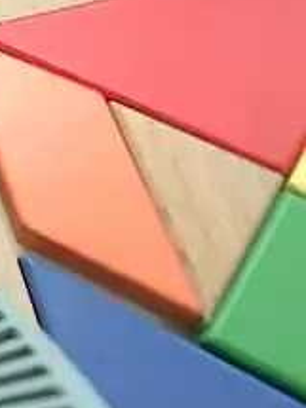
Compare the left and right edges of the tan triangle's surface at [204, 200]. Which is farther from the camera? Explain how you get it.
Normal (right, down, forward): x=0.24, y=-0.40, z=-0.88
Result: The right edge
